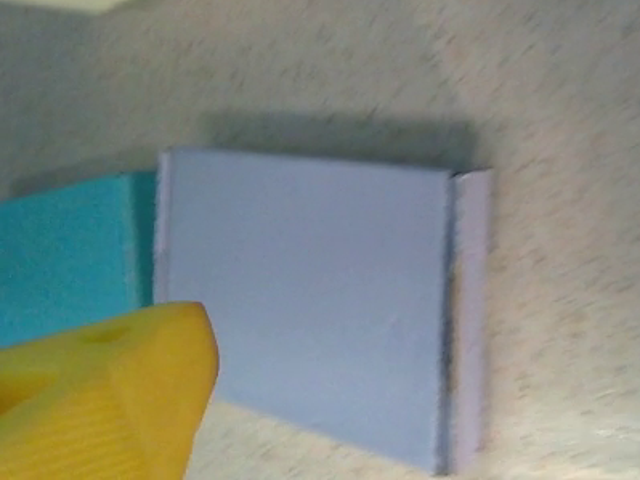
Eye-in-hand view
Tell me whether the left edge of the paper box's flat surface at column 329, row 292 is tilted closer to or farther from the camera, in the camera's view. farther from the camera
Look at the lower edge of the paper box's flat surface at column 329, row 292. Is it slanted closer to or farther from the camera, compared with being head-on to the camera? farther from the camera
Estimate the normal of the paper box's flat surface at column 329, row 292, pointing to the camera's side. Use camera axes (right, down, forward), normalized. [-0.70, 0.11, -0.71]
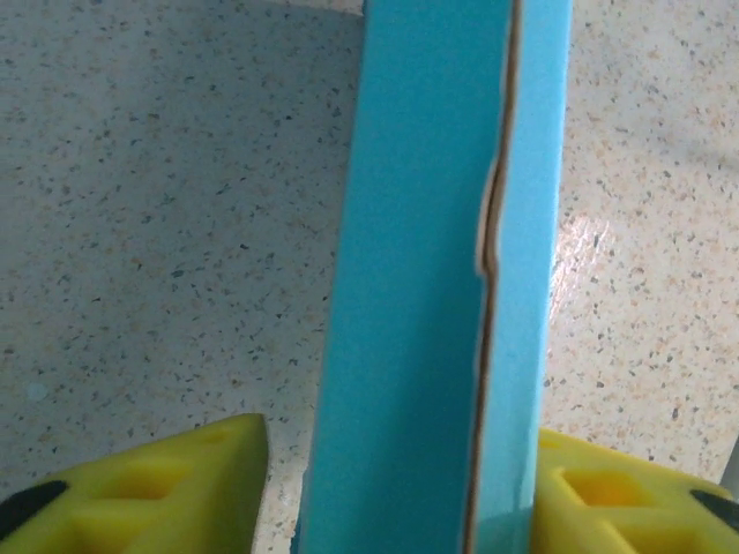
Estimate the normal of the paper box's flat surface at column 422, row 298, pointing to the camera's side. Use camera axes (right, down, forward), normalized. [-0.17, -0.11, -0.98]
